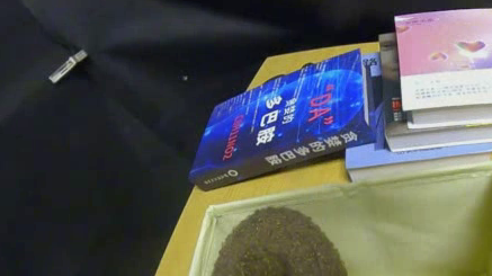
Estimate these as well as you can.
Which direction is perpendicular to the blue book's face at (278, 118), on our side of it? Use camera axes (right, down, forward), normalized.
x=-0.62, y=-0.60, z=-0.51

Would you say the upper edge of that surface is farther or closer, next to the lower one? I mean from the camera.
farther

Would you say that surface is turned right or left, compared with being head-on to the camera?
left

